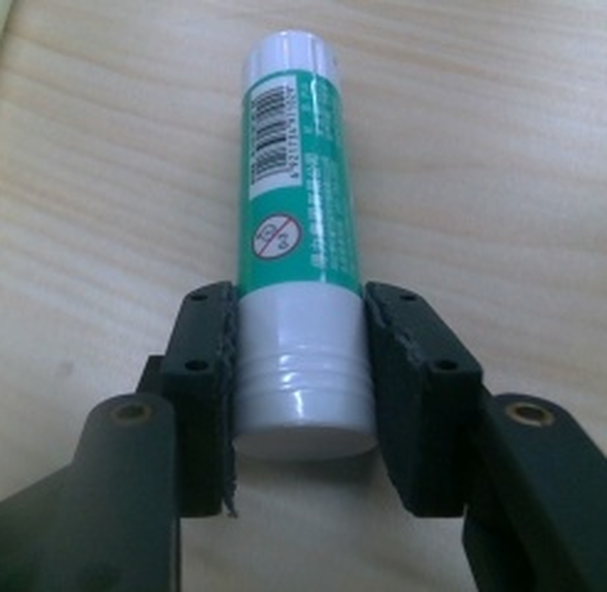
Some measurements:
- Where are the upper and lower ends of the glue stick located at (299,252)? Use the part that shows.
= (291,32) and (307,460)
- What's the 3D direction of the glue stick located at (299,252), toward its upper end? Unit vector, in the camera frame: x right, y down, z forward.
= [-0.04, -0.91, 0.42]
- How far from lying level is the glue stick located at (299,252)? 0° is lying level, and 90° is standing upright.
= 3 deg
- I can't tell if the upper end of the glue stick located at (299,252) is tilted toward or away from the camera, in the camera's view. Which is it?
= away
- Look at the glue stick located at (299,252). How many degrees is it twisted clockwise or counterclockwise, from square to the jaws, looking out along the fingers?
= 0 deg
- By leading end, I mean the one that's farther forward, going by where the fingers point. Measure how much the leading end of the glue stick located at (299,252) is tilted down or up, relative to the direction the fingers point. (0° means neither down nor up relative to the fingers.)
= up by 47 deg
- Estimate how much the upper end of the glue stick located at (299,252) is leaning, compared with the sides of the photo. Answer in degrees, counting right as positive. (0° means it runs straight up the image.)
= -2
